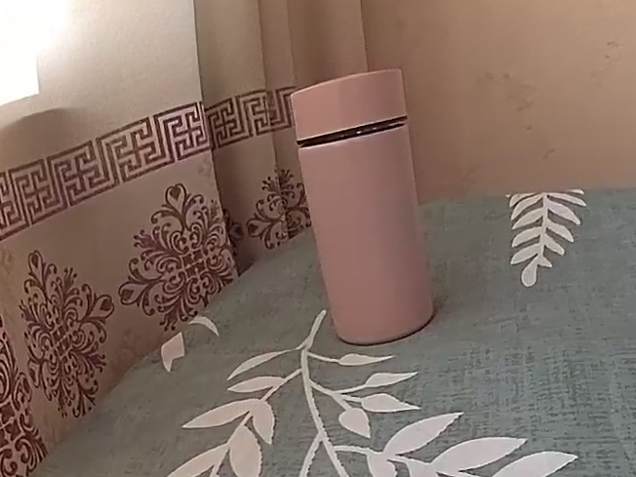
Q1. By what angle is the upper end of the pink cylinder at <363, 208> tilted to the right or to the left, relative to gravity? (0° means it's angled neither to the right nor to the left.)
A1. 0°

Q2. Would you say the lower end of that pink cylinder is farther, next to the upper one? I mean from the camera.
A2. yes

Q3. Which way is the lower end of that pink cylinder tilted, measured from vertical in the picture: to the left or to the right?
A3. right

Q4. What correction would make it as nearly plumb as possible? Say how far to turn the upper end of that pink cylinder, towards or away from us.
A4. turn it towards us by 1°

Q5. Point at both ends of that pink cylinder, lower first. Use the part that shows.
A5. <386, 341> and <346, 76>

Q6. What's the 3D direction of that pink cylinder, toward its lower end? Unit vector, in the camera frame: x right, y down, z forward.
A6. (0.22, 0.95, 0.22)

